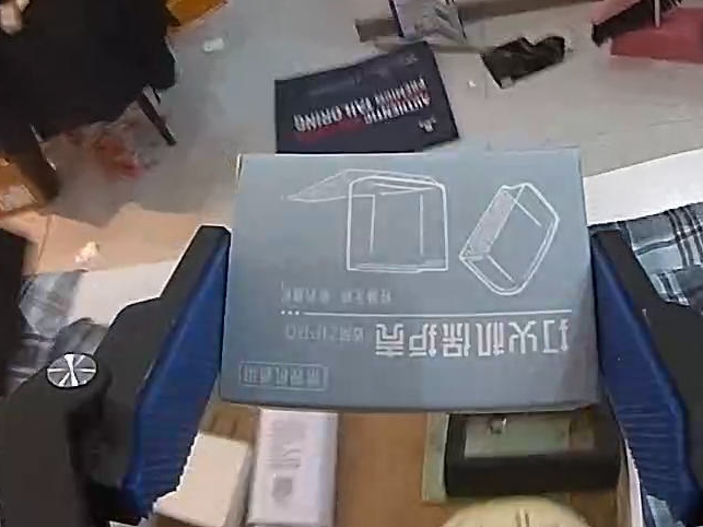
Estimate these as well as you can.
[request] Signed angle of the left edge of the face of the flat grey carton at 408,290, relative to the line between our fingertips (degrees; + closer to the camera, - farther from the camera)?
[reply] -3
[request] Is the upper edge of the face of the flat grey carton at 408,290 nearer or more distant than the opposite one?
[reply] more distant
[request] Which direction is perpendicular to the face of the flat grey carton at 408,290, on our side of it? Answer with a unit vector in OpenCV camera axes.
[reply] x=-0.11, y=-0.22, z=-0.97
